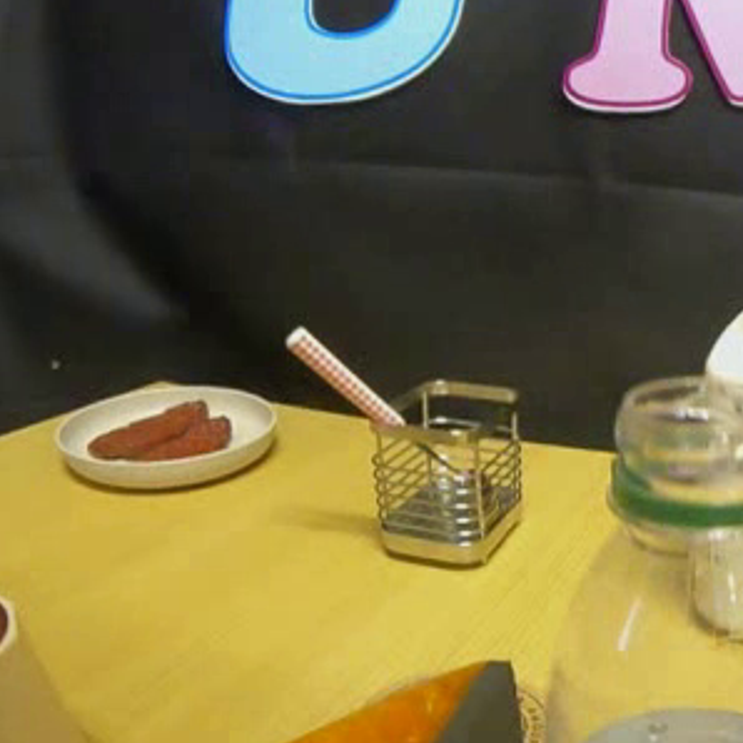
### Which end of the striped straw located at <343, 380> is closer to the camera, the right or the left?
Left.

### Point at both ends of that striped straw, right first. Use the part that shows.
<398, 426> and <290, 333>

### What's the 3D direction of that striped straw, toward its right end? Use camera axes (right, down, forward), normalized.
[0.68, 0.67, 0.29]

